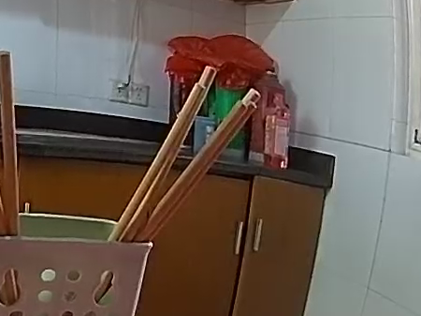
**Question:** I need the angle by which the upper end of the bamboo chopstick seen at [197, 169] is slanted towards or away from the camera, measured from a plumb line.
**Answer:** towards by 7 degrees

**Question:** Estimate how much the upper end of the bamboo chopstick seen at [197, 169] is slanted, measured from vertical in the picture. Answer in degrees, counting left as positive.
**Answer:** -37

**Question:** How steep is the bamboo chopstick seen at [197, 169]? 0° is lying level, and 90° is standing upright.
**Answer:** 59 degrees

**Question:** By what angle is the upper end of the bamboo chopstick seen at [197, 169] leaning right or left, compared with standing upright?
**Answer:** right by 30 degrees

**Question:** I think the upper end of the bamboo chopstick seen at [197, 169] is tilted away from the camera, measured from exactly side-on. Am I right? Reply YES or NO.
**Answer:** NO

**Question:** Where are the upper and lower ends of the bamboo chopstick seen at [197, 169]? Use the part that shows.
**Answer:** [255, 90] and [136, 247]

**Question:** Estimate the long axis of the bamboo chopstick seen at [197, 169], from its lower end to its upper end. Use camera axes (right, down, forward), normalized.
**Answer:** [0.63, -0.77, -0.13]

